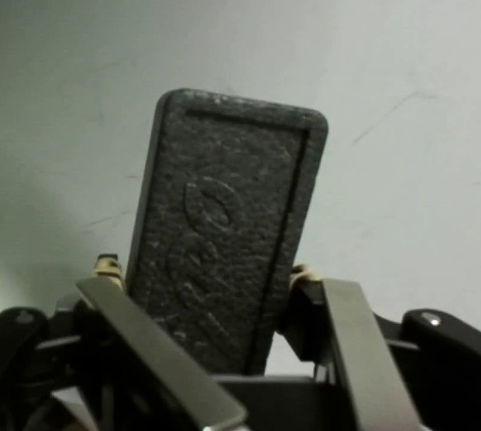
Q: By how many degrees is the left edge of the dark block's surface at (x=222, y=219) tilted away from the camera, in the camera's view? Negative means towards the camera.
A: -14
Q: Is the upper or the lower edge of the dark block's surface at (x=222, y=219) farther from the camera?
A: lower
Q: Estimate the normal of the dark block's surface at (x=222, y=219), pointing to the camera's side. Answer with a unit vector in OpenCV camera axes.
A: (0.28, 0.15, -0.95)
